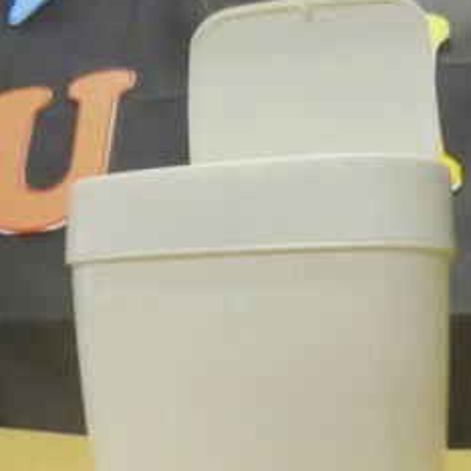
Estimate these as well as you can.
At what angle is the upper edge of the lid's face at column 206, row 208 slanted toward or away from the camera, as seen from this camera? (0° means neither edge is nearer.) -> away by 9 deg
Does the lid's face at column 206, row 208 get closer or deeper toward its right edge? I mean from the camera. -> closer
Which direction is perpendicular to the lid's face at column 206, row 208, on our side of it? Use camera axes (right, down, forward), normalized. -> [-0.29, -0.10, -0.95]
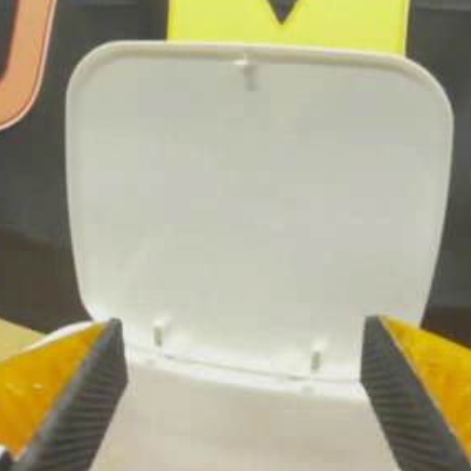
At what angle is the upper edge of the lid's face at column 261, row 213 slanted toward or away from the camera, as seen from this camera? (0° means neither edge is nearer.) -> toward by 20 deg
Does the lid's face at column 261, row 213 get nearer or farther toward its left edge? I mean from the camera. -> farther
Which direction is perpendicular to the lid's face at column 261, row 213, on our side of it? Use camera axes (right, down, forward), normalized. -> [-0.25, 0.38, -0.89]
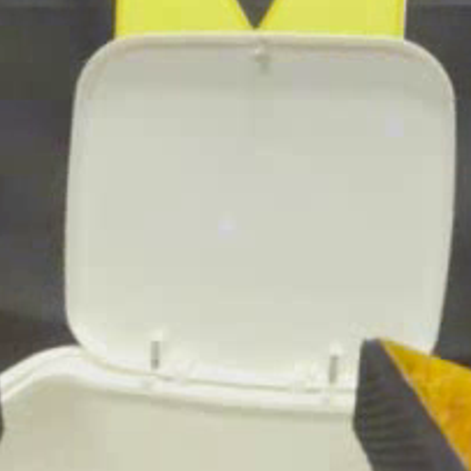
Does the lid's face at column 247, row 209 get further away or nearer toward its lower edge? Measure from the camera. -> further away
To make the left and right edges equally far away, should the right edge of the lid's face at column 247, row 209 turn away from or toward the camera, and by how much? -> turn it away from the camera by 8 deg
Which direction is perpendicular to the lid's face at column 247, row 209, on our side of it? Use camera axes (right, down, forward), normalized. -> [-0.14, 0.23, -0.96]
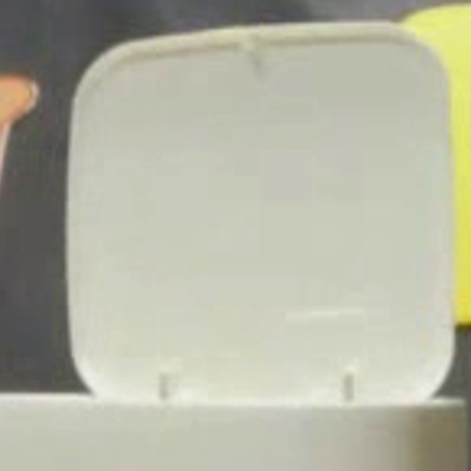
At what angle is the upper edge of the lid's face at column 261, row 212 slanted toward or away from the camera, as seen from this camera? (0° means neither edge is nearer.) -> away by 9 deg
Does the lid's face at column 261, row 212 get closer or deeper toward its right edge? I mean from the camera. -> closer
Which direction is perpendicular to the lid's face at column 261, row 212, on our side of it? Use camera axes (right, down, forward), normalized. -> [-0.32, -0.12, -0.94]
